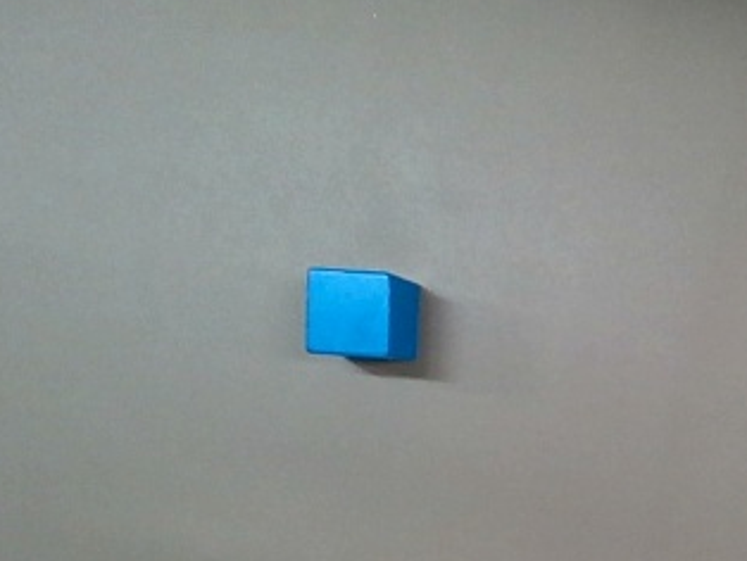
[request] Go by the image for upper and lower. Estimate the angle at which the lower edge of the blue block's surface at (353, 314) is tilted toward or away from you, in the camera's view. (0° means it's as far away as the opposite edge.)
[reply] 3° toward me
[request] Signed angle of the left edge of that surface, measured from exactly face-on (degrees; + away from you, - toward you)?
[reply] 20
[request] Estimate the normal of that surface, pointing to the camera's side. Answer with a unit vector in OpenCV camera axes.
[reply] x=-0.32, y=-0.09, z=-0.94
